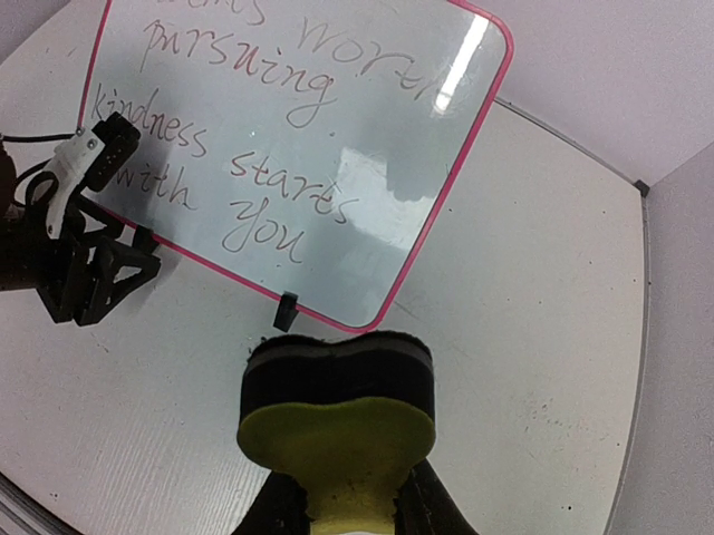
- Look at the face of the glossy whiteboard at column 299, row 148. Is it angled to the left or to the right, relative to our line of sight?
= Left.
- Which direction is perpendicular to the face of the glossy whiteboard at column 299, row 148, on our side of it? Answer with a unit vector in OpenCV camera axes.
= x=-0.15, y=0.38, z=-0.91
